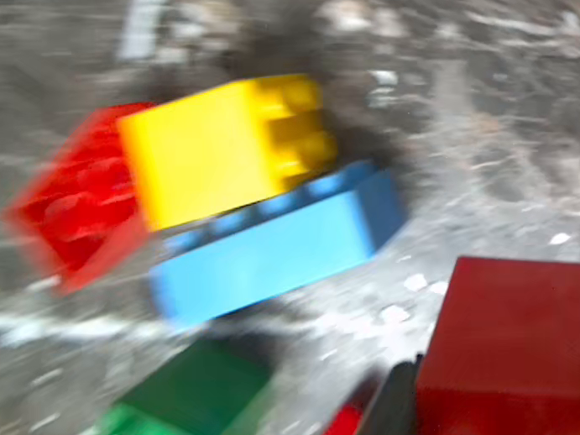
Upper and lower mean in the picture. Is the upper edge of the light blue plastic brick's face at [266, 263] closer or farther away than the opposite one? Closer.
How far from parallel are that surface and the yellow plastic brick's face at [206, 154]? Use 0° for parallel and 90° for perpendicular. 1 degree.
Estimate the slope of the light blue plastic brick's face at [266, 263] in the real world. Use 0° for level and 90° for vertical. 1 degree.
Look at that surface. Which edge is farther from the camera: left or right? The left edge.
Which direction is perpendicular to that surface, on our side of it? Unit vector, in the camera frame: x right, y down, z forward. x=-0.48, y=0.26, z=-0.84
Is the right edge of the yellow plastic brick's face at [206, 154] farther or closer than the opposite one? Closer.
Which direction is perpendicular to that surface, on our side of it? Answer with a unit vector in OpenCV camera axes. x=-0.47, y=0.27, z=-0.84
